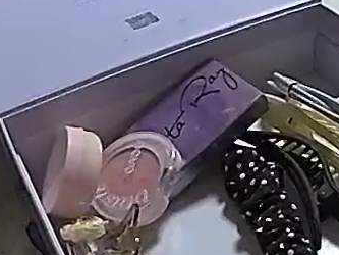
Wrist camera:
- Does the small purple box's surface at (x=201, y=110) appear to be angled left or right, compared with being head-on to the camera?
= Left
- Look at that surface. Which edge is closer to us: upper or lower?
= Lower
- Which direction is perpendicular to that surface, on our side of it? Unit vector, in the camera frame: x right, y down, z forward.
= [-0.34, -0.58, -0.74]
